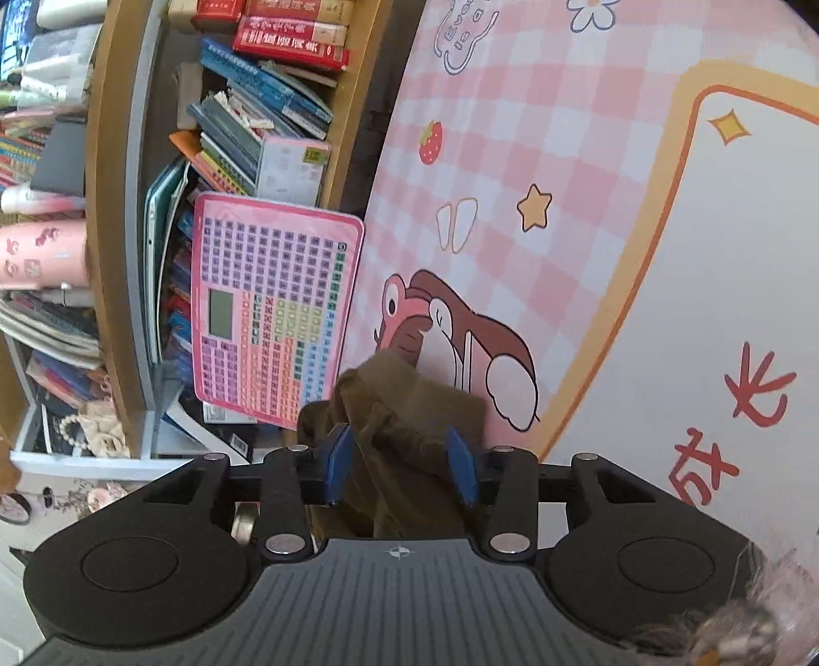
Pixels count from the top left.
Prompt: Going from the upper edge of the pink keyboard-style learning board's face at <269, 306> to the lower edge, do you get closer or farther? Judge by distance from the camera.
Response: Farther

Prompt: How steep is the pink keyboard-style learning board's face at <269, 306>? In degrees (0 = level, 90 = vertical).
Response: 63 degrees

